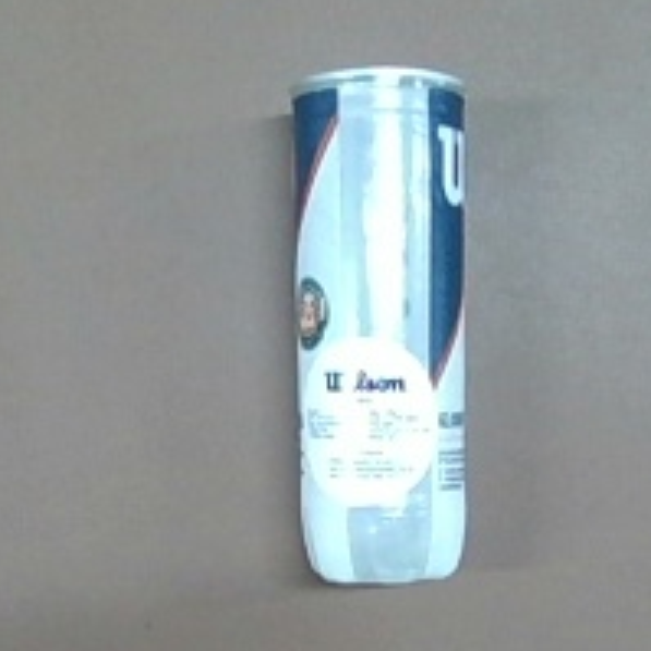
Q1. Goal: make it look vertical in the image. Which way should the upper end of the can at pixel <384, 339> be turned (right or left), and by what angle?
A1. Turn it left by 1 degree.

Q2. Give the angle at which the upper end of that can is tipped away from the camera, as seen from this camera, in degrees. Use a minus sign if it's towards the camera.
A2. 1

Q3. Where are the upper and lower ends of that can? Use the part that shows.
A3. <387, 70> and <381, 583>

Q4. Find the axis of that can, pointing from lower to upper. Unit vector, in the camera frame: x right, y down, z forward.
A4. x=0.01, y=-1.00, z=0.03

